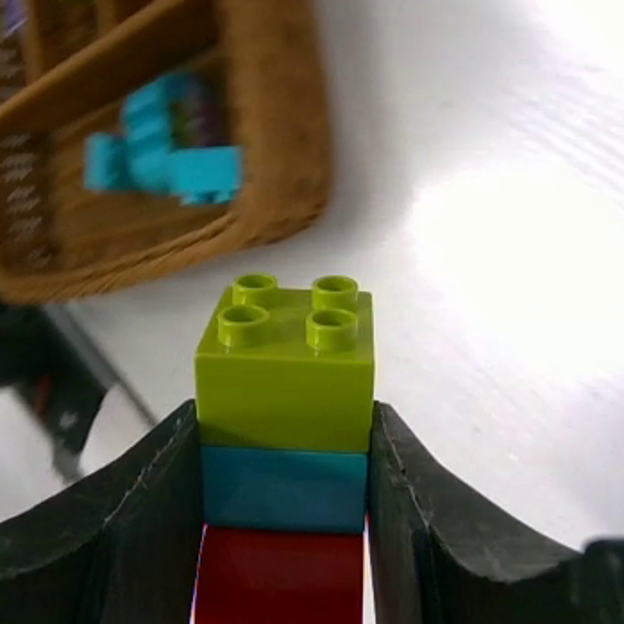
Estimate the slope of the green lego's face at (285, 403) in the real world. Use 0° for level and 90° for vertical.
38°

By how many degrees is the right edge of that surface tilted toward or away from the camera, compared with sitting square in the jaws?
Toward the camera by 4°

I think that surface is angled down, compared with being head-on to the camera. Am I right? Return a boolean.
True

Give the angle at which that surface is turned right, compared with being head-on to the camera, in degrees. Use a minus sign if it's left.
-7

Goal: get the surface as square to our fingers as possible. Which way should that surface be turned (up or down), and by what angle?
Turn it down by 29°

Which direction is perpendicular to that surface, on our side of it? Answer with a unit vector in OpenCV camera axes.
[-0.08, 0.33, -0.94]

